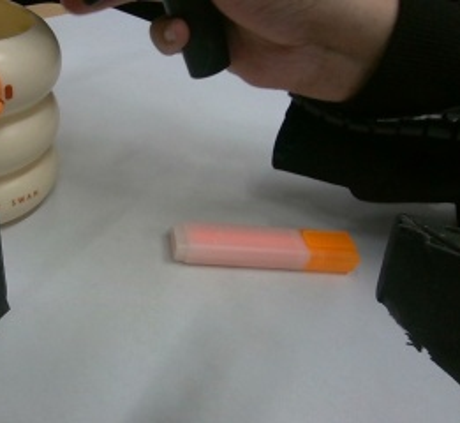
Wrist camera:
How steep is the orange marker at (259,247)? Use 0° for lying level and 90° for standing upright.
2°
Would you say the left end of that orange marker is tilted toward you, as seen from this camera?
yes
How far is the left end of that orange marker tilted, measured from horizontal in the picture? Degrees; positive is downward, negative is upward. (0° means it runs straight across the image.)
-3
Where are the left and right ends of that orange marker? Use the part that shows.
(171,243) and (358,252)
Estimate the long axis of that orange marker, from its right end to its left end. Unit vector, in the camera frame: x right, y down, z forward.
[-0.94, -0.06, -0.34]
